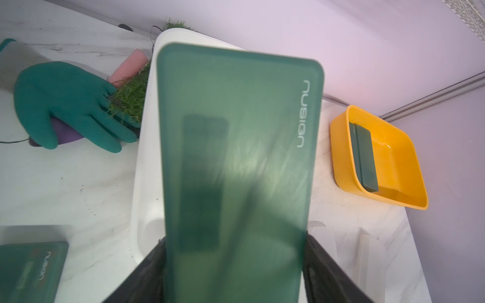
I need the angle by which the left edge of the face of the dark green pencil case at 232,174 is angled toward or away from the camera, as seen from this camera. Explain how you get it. Normal (right, down, forward): x=0.16, y=0.15, z=-0.97
Result: 6° toward the camera
